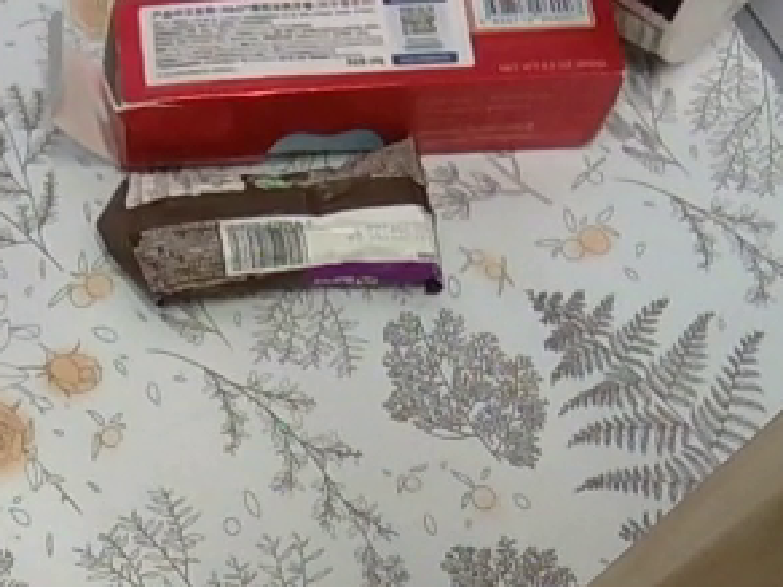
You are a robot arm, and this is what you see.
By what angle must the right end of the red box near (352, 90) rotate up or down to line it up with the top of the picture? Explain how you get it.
Ends: right (619, 85); left (101, 96)
Result: turn it down by 1 degree

